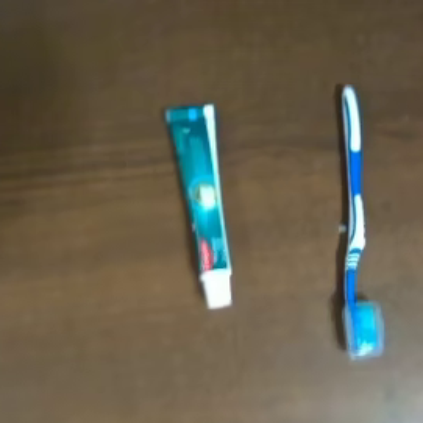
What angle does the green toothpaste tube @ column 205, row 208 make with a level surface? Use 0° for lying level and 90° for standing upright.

6 degrees

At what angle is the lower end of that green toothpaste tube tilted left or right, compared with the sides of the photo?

10 degrees right

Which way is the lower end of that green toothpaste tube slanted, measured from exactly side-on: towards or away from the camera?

Towards

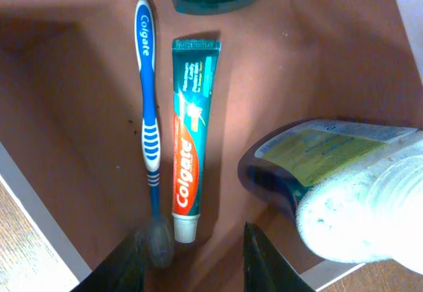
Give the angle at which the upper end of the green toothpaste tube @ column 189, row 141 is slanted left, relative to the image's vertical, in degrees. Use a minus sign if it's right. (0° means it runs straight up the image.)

-3

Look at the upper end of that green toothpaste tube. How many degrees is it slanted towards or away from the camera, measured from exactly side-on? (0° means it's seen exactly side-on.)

2 degrees towards

